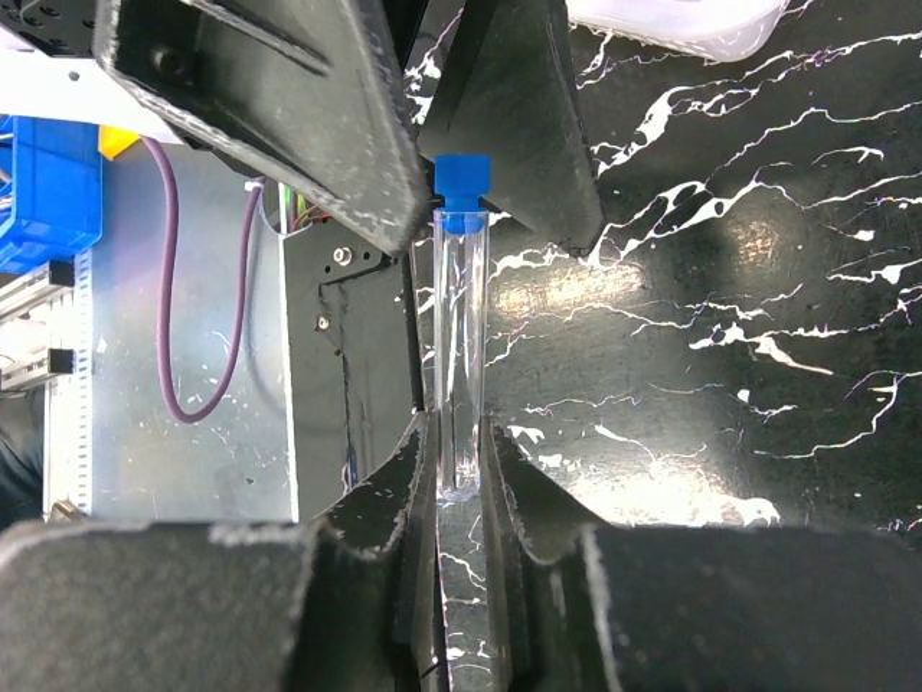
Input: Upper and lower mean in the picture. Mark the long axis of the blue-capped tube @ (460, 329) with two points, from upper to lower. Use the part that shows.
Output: (462, 155) and (457, 501)
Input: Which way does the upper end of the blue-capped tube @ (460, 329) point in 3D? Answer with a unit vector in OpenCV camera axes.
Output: (0.02, -0.93, -0.36)
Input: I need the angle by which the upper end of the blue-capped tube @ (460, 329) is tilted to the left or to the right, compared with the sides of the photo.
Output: right by 1 deg
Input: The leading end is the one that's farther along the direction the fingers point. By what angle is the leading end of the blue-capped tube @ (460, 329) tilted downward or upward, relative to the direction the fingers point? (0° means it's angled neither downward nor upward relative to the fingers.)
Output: up by 62 deg
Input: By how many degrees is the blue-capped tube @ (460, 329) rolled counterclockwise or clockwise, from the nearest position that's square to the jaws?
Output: CW by 2 deg
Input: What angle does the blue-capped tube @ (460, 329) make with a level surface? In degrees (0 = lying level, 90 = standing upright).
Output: 22 deg
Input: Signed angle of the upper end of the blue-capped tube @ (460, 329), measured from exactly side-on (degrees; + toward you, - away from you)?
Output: 21
